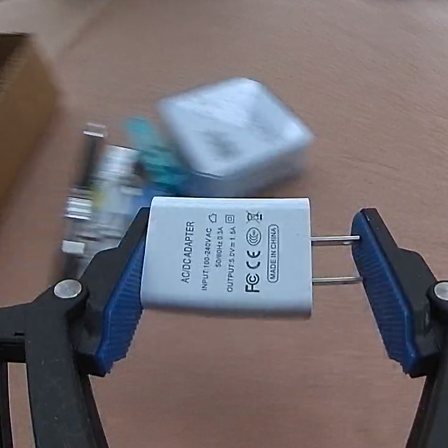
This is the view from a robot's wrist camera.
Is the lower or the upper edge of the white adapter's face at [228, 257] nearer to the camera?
Lower.
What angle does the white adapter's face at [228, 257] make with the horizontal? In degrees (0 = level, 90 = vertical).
8 degrees.
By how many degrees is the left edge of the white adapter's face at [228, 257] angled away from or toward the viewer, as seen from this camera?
7 degrees away.
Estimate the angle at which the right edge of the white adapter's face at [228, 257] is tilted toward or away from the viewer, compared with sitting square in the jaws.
3 degrees toward.
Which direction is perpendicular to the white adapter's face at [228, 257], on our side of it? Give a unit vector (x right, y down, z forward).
(-0.13, -0.31, -0.94)
